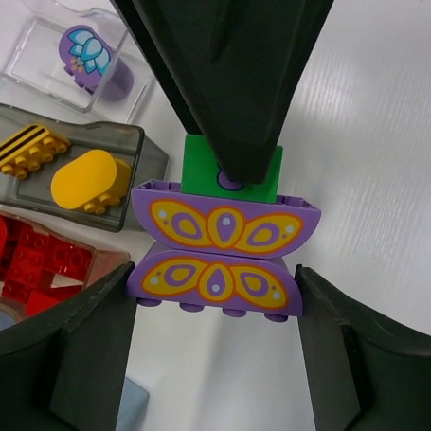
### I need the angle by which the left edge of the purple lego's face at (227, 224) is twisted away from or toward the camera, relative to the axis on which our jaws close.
1 deg toward

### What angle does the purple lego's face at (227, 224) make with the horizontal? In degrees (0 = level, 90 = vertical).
23 deg

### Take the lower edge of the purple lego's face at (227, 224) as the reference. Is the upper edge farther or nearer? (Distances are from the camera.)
nearer

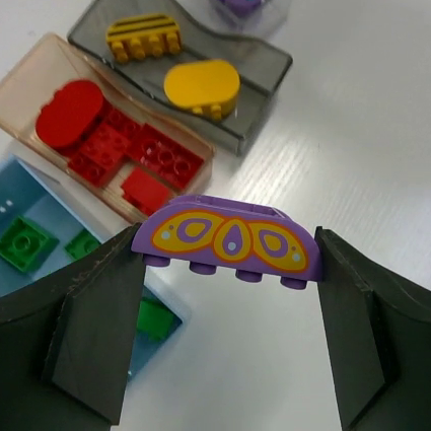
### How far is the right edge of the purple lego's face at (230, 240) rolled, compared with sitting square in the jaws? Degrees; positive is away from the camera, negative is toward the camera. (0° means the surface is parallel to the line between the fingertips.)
2

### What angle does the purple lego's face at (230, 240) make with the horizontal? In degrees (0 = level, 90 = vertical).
18 deg

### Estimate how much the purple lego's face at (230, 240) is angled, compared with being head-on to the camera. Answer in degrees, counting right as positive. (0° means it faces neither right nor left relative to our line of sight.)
0

